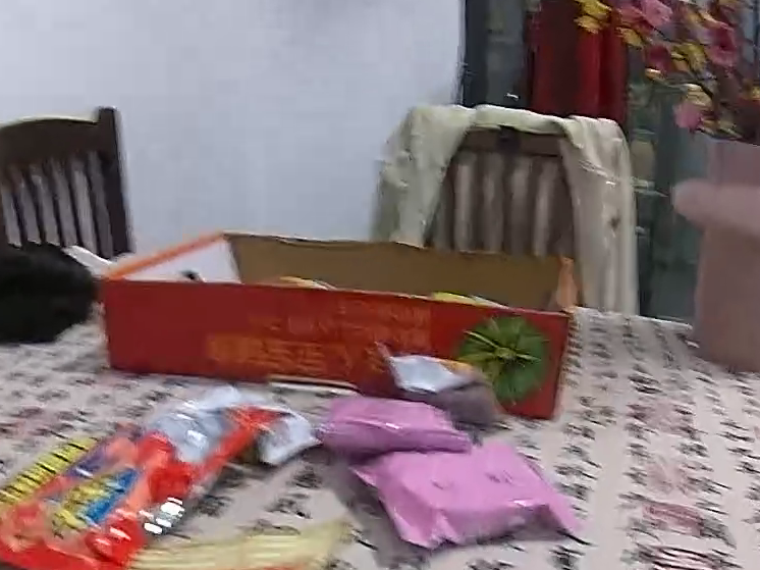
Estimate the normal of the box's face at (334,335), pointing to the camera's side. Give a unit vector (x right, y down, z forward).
[-0.23, 0.23, -0.95]
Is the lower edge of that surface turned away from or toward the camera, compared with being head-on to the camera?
Away.
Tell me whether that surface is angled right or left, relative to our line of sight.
Left.
